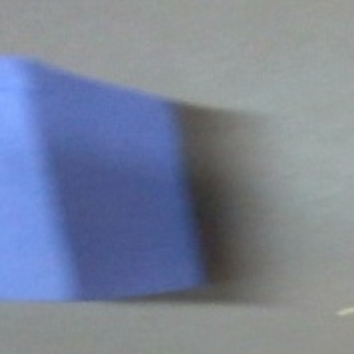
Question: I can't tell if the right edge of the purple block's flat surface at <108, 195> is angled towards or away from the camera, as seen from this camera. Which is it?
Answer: away from the camera

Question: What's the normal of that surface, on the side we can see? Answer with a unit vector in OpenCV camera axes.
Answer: x=0.85, y=-0.08, z=-0.53

